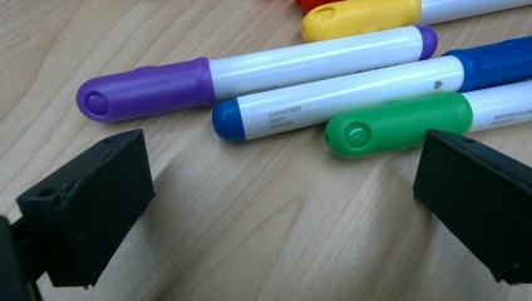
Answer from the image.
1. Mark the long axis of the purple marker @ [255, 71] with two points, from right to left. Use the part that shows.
[437, 36] and [78, 107]
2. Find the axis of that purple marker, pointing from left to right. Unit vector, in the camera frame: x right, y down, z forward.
[0.97, -0.22, 0.09]
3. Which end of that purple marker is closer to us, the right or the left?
The left end
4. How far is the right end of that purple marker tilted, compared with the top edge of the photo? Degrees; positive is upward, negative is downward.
11
